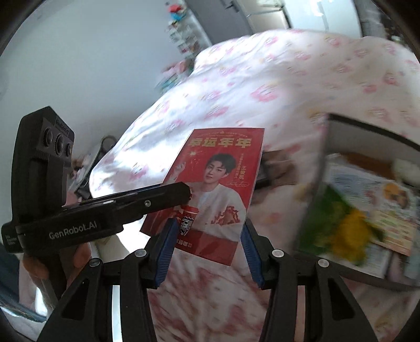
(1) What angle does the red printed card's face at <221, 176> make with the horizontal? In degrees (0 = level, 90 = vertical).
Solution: 10 degrees.
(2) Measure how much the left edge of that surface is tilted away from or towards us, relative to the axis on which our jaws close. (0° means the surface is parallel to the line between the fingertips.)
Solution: 15 degrees away.
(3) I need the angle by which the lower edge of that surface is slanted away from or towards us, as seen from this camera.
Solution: 34 degrees towards.
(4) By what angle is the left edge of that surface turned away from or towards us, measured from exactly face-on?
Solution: 13 degrees away.
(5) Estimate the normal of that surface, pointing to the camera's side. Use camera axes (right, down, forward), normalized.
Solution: [-0.25, -0.58, -0.77]
